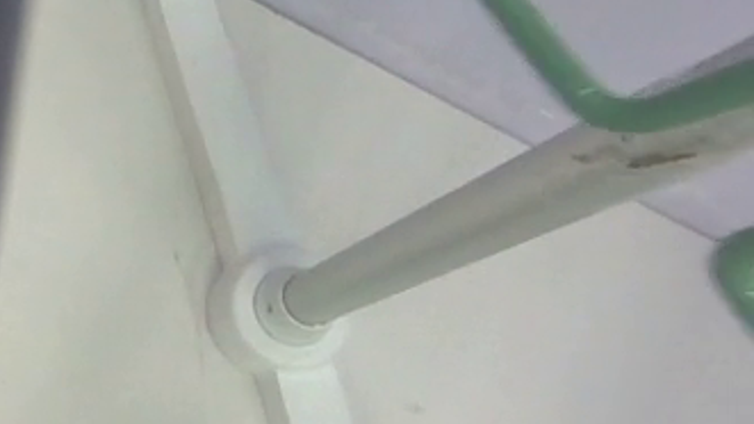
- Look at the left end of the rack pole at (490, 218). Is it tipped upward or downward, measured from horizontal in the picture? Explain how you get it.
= Ends: left (284, 306); right (751, 108)
Result: downward
